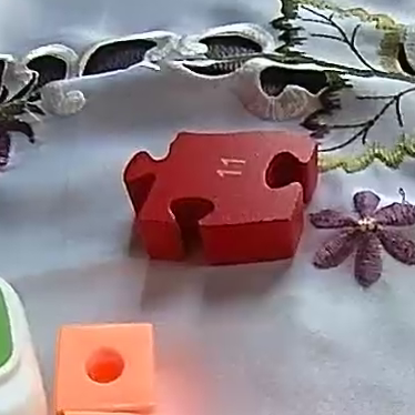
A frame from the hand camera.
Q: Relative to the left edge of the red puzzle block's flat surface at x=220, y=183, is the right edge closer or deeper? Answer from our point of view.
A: closer
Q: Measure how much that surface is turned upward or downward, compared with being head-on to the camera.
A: 42° up
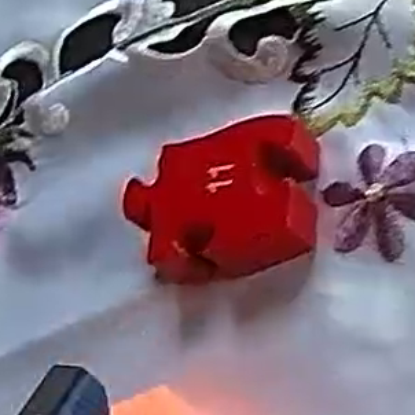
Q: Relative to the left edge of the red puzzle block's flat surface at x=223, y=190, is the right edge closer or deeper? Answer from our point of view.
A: closer
